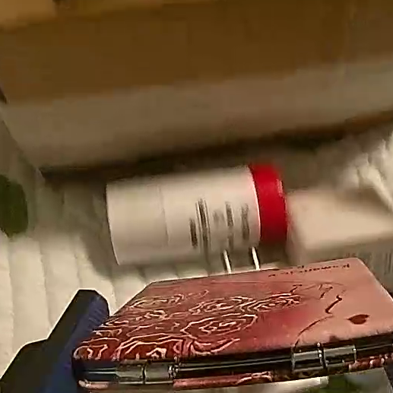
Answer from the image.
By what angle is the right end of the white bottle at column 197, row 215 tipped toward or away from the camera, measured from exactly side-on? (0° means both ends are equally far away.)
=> 3 degrees away from the camera.
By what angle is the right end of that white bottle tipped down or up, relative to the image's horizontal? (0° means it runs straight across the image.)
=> 9 degrees up.
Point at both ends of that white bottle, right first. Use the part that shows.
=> column 285, row 201 and column 109, row 229
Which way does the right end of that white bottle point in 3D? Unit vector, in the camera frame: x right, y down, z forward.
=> (0.99, -0.15, 0.05)
